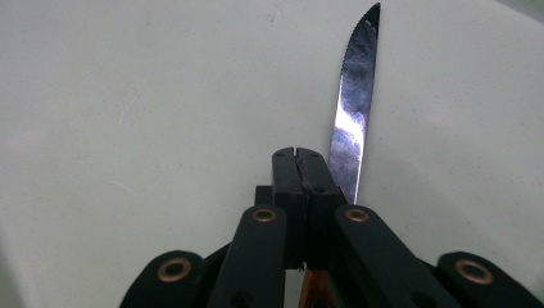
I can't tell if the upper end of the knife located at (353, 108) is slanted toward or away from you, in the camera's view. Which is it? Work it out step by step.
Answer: Ends: upper (368, 4); lower (339, 200)
Axis, lower to upper (right, down, forward): (0.23, -0.92, 0.33)
Result: away from me
